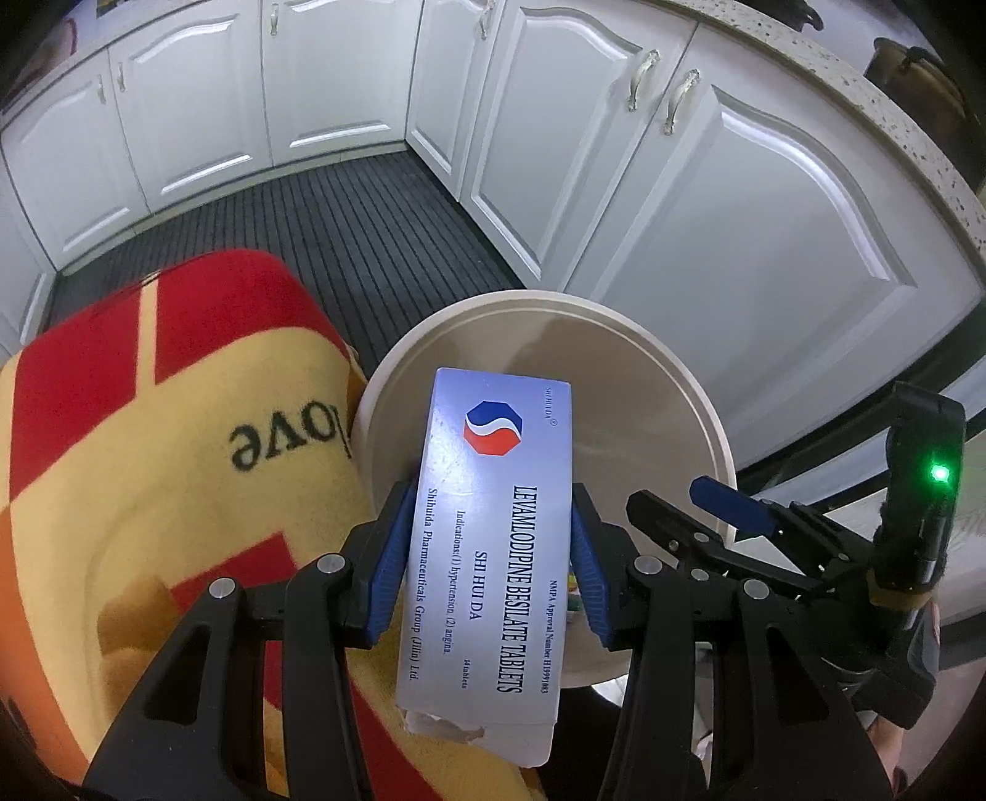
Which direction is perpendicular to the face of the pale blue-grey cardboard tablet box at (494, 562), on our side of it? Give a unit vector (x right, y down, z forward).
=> [0.05, -0.45, -0.89]
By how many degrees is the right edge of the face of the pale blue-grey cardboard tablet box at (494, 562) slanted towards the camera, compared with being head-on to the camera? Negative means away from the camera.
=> -3
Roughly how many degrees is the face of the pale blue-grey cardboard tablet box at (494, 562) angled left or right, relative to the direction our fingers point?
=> 2 degrees right.
